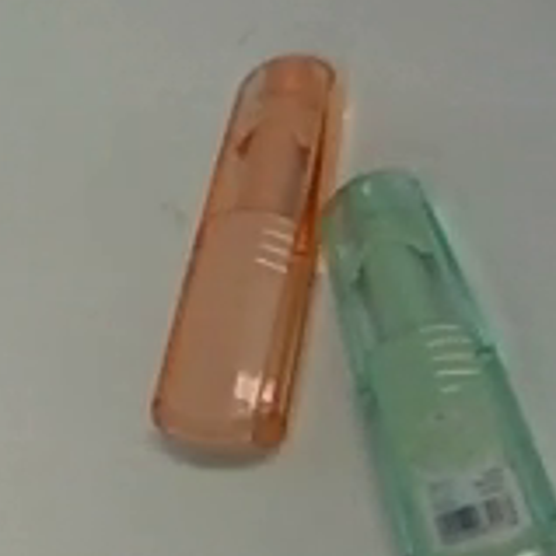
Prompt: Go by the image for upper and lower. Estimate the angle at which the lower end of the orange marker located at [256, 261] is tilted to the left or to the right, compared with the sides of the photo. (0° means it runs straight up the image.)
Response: to the left by 12°

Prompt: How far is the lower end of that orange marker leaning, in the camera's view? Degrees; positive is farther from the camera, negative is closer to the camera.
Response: -19

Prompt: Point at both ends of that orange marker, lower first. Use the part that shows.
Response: [213, 455] and [300, 55]

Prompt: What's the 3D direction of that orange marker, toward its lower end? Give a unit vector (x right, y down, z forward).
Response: x=-0.17, y=0.93, z=-0.31

